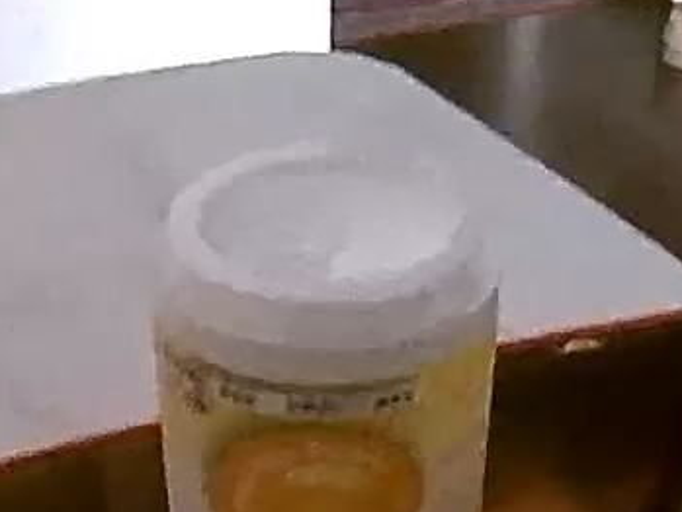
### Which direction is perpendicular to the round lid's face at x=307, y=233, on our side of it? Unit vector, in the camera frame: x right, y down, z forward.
[0.05, -0.80, -0.60]

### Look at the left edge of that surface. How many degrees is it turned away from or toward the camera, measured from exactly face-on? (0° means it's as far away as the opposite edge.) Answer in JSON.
{"direction": "toward", "degrees": 3}

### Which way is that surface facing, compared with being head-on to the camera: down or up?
up

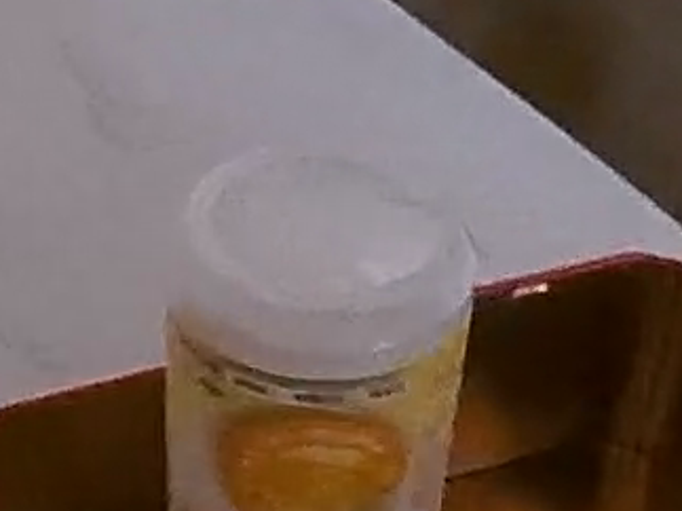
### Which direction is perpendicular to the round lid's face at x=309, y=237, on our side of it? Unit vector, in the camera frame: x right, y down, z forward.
[0.09, -0.73, -0.68]

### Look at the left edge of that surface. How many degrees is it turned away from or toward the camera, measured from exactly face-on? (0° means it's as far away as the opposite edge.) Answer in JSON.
{"direction": "toward", "degrees": 7}

